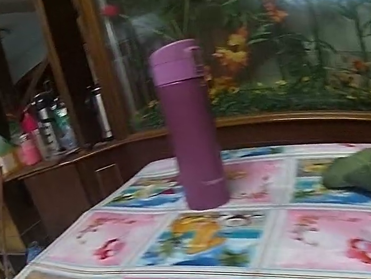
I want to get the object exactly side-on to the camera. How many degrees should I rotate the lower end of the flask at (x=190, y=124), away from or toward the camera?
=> turn it 11° toward the camera
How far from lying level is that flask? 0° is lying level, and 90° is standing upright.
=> 87°
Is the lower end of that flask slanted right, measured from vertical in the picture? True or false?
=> true
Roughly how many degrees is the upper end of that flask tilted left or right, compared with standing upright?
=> 0°
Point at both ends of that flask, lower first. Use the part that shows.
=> (x=209, y=209) and (x=170, y=42)
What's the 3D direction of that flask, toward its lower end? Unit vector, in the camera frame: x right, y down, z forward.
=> x=0.22, y=0.95, z=0.21
